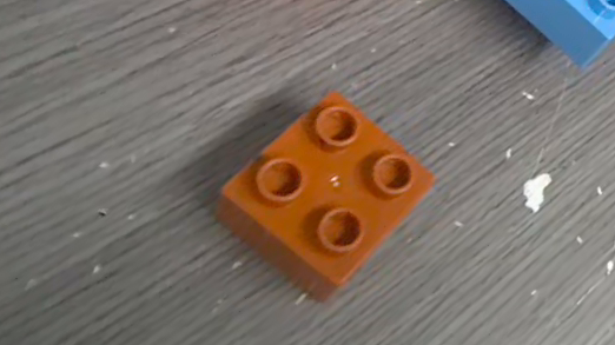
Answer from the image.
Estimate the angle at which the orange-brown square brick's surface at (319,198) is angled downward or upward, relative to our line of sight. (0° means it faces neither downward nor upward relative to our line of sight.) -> 15 deg upward.
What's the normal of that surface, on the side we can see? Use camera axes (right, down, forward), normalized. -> x=0.13, y=-0.29, z=-0.95
